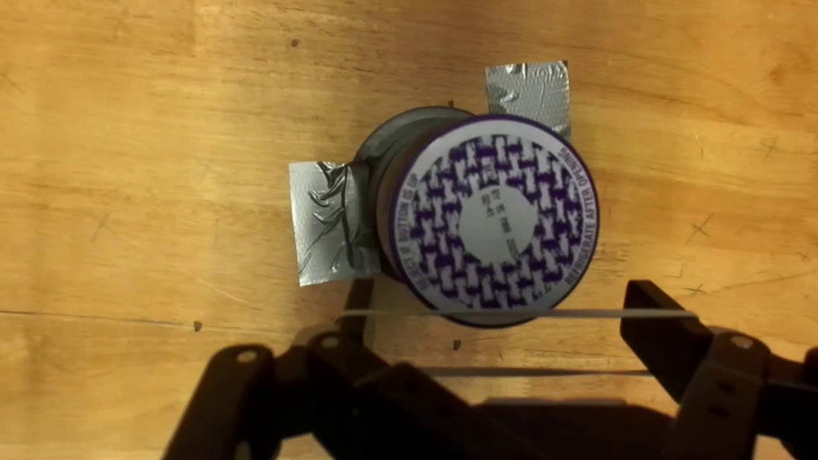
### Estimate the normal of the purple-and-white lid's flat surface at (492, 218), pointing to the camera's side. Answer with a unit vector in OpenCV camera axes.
x=0.08, y=0.12, z=-0.99

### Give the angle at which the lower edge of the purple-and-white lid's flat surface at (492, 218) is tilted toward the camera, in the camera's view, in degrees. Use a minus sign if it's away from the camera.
-6

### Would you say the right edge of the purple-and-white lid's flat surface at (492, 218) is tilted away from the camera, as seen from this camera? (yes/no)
yes

